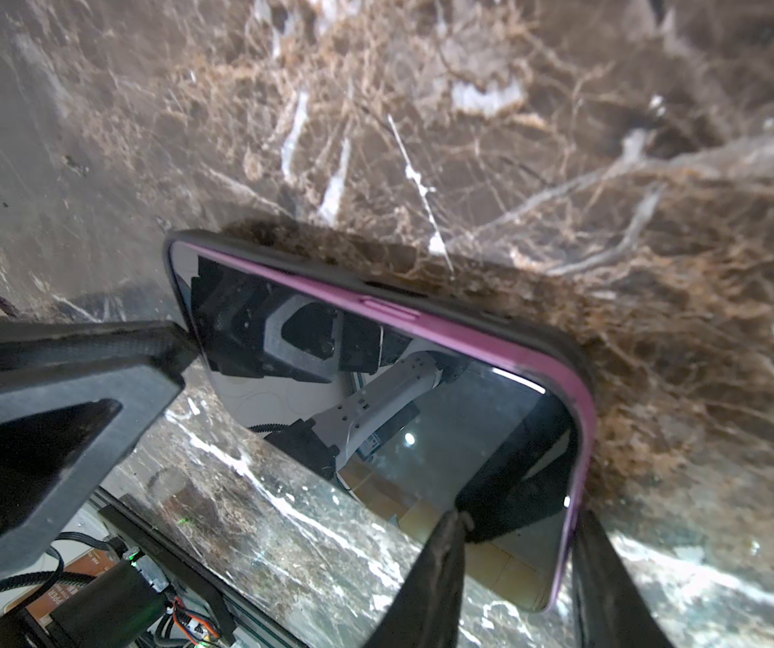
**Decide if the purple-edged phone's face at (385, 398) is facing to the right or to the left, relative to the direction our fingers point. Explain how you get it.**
Normal (right, down, forward): (-0.68, 0.39, -0.62)
Fingers: (0.30, -0.46, 0.84)
Result: To the left.

